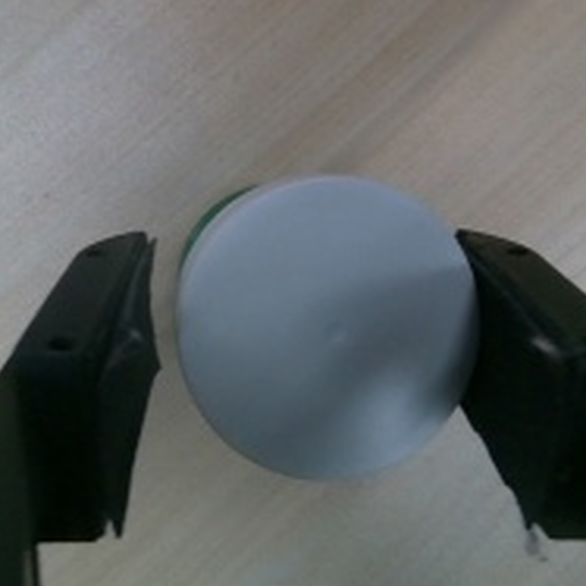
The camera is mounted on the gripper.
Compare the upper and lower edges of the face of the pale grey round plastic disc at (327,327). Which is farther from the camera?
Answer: Lower.
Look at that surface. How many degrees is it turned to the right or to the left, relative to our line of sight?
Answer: Right by 11°.
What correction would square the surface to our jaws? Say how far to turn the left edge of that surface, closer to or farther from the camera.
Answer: Turn it farther from the camera by 3°.
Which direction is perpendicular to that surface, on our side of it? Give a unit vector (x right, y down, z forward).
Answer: (0.14, 0.10, -0.99)
